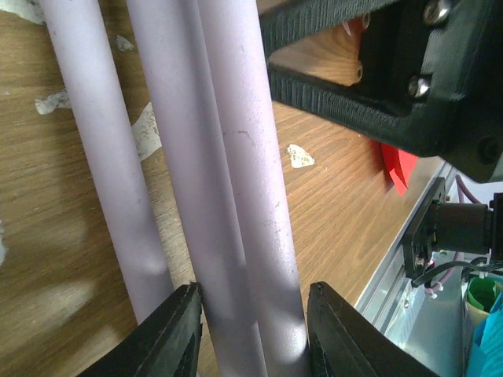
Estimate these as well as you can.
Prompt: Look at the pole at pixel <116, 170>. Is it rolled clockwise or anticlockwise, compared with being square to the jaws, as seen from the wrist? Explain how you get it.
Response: Ends: upper <68, 0>; lower <159, 314>
Axis, lower to upper (right, down, forward): [-0.20, -0.96, -0.19]
Fingers: [0.00, -0.42, 0.91]
Result: anticlockwise

